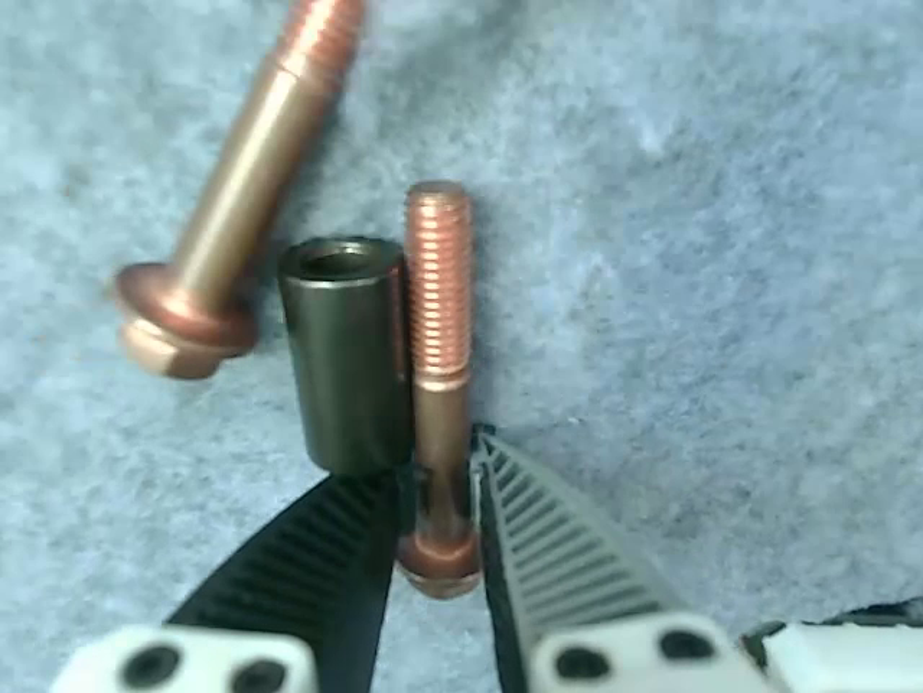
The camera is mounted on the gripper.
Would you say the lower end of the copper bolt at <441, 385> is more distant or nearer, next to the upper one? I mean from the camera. more distant
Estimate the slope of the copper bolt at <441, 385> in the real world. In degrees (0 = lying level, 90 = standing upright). 1 degree
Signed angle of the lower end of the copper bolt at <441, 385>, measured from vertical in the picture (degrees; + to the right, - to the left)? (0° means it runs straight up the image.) 0
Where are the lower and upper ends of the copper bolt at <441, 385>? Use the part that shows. <442, 597> and <440, 182>
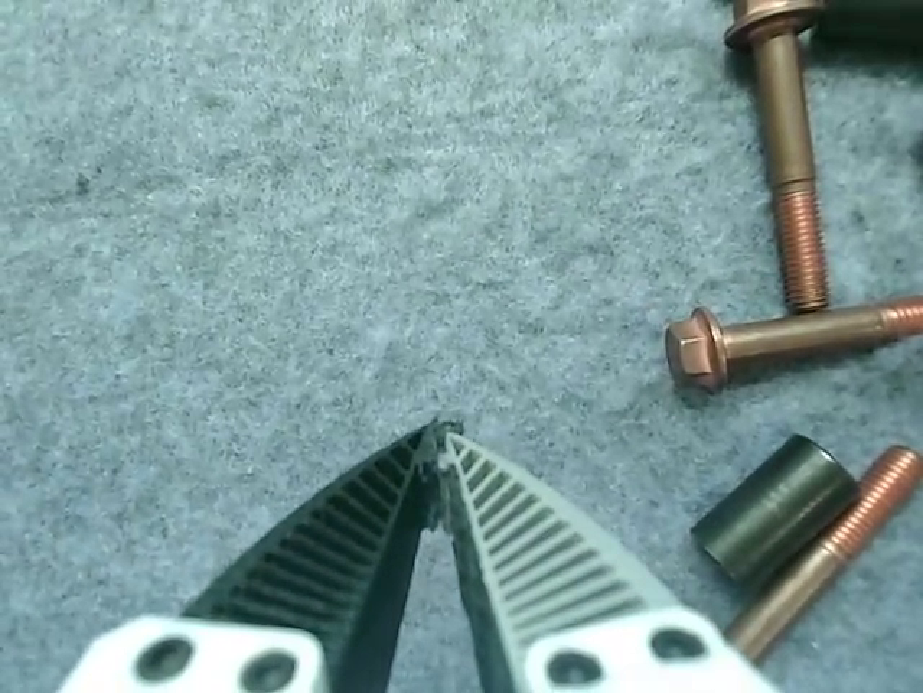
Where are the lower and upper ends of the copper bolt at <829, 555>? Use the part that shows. <740, 650> and <921, 456>
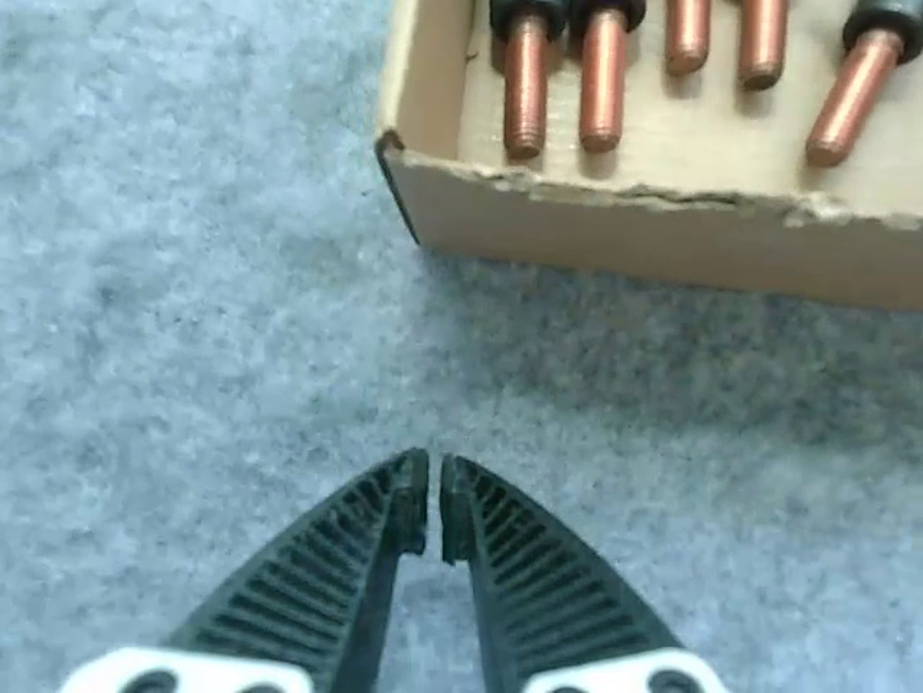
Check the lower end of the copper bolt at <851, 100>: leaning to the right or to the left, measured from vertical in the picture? to the left
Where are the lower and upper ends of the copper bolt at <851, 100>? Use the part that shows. <819, 167> and <885, 29>
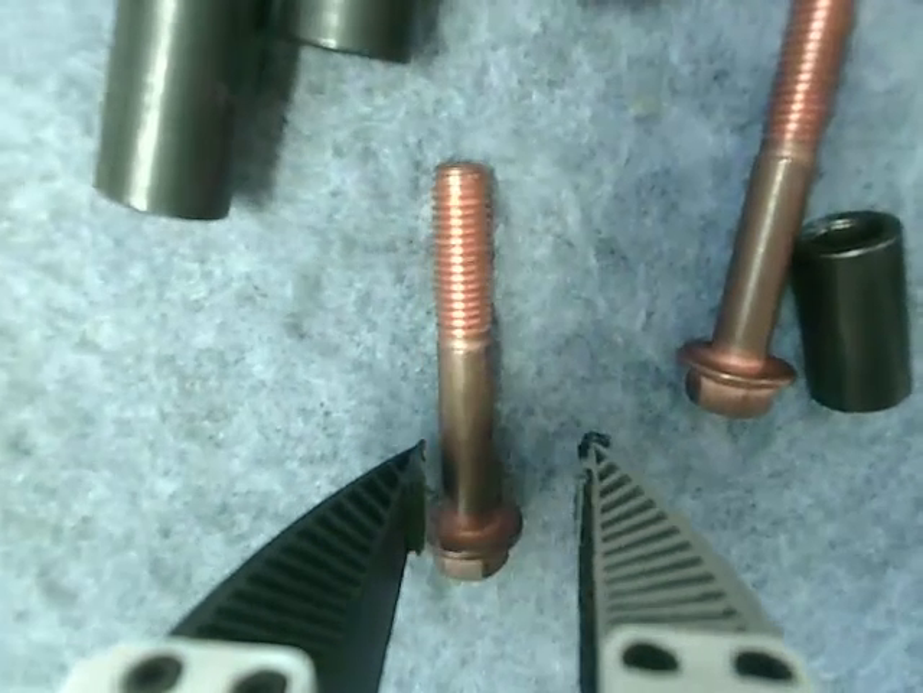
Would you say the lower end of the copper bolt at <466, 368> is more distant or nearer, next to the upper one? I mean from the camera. more distant
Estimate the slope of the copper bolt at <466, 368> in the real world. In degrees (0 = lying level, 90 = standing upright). 6 degrees
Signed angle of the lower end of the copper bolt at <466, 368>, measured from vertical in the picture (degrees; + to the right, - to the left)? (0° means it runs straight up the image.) 3
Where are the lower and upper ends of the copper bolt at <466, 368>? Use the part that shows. <477, 579> and <456, 163>
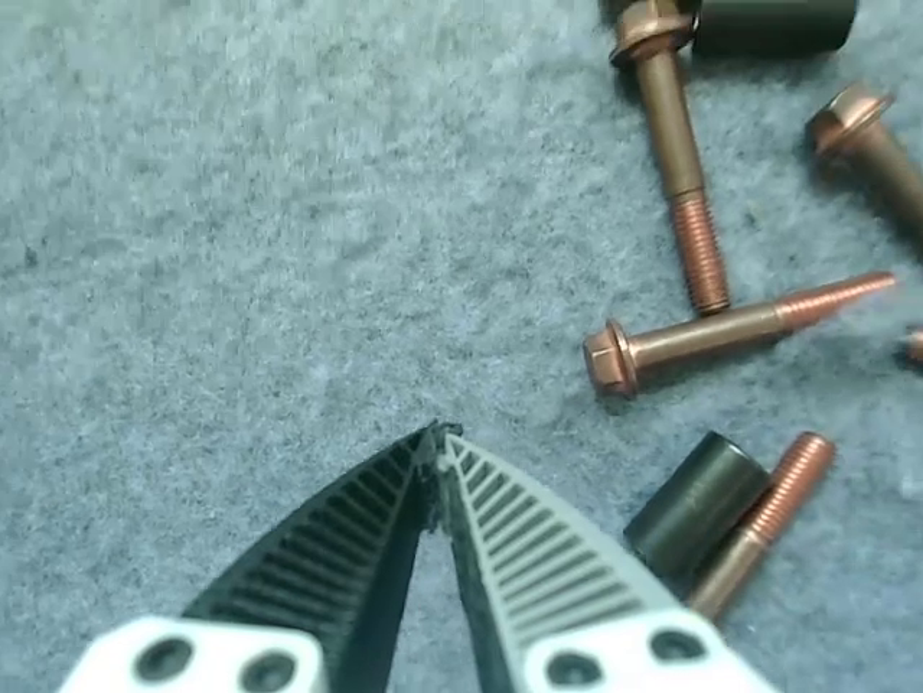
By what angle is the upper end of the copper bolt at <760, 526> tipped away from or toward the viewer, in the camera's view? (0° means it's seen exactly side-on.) 2 degrees away from the viewer
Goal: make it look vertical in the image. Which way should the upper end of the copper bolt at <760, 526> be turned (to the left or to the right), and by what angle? turn it 34 degrees to the left
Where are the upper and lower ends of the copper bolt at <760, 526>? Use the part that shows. <822, 437> and <700, 615>
